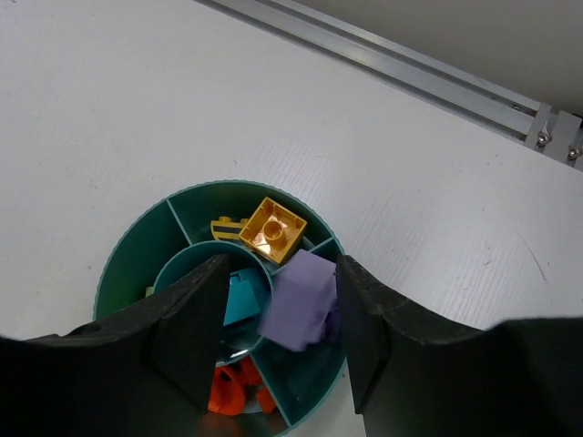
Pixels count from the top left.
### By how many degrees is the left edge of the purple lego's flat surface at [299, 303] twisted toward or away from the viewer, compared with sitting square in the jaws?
4 deg toward the viewer

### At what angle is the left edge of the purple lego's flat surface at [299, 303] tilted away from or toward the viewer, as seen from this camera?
4 deg toward the viewer

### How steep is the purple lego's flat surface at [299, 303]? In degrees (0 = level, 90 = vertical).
7 deg

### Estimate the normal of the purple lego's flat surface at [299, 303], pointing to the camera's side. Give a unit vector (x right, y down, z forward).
[0.06, -0.36, -0.93]

